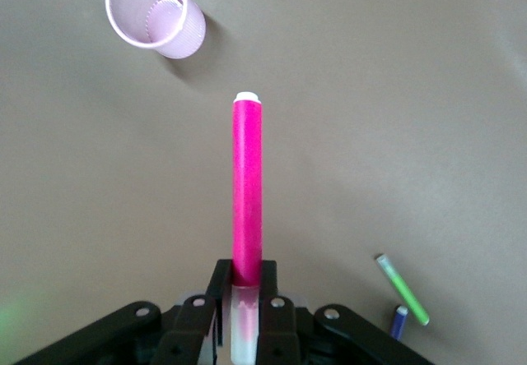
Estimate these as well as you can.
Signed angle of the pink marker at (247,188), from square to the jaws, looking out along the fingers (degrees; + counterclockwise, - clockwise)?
0

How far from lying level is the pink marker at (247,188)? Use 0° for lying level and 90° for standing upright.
18 degrees

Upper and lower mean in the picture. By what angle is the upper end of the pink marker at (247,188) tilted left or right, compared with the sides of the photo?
0 degrees

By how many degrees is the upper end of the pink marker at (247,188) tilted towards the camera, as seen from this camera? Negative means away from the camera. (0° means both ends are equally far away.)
-4

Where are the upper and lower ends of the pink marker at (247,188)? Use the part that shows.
(246,92) and (248,286)

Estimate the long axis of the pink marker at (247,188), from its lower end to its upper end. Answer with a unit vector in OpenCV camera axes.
[-0.01, -1.00, 0.09]

